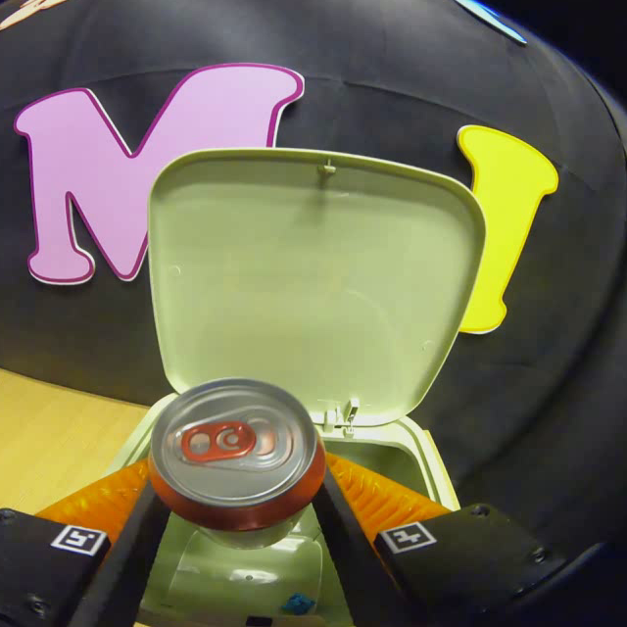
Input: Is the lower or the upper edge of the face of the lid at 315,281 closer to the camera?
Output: upper
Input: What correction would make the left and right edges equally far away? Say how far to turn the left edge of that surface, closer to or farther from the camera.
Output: turn it 2° farther from the camera
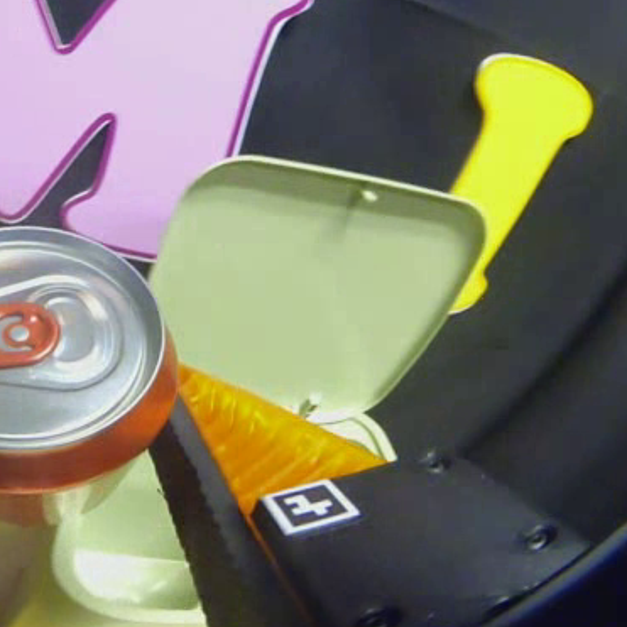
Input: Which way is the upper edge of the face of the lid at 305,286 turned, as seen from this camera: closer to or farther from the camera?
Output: closer
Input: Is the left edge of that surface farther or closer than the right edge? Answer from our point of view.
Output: closer
